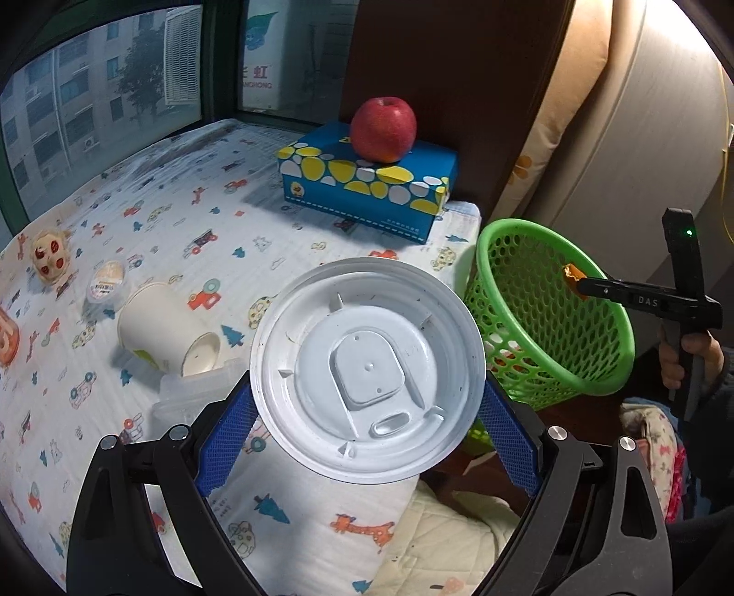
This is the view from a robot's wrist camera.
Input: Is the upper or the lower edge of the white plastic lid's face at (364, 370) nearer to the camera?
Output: lower
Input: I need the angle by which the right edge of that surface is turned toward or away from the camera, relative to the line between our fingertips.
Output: away by 3 degrees
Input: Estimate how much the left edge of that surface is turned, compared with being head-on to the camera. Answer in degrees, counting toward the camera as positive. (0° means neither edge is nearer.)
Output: 2
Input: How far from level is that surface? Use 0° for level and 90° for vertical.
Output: 12 degrees
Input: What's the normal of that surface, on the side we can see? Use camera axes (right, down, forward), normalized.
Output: x=0.05, y=-0.45, z=-0.89
